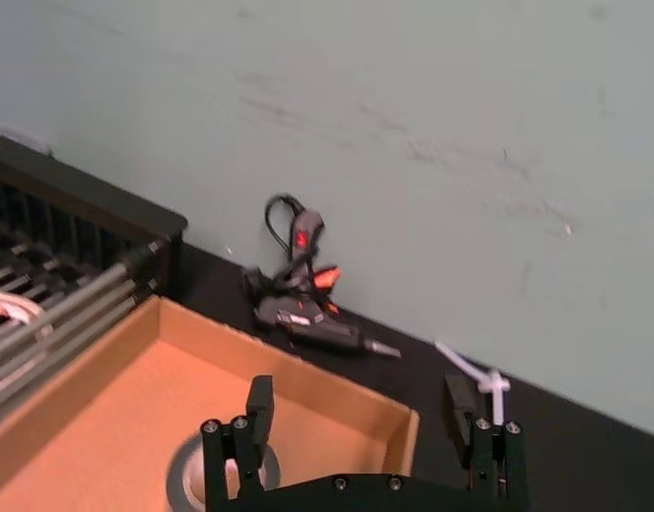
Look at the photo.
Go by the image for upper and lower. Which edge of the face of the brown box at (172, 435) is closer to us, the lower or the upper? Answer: lower
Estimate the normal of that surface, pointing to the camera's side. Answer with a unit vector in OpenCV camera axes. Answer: (0.24, -0.80, -0.54)
